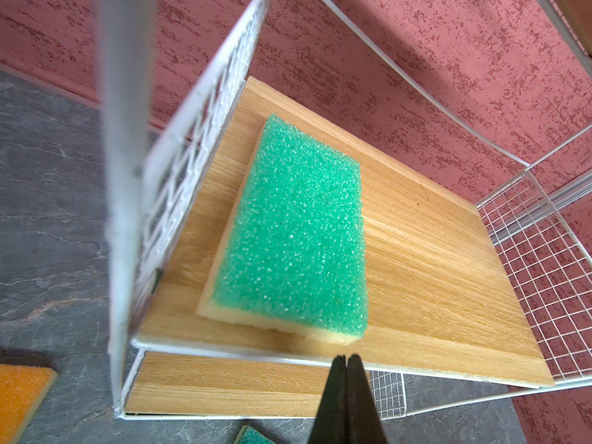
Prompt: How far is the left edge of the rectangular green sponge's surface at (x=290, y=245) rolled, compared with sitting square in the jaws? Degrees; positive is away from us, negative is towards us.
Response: -32

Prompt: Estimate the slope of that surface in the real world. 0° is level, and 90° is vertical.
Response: 1°

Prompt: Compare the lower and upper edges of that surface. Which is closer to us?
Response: The lower edge

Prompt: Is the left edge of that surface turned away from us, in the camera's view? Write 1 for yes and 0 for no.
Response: 0

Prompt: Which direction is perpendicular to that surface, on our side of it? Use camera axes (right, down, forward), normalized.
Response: x=0.40, y=-0.54, z=-0.74

